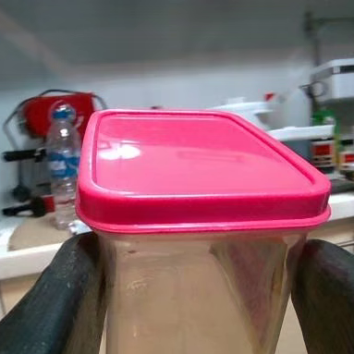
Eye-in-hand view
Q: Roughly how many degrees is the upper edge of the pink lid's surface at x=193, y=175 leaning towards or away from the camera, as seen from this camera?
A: Away by 72 degrees
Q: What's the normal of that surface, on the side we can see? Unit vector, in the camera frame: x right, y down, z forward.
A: [0.03, -0.95, -0.32]
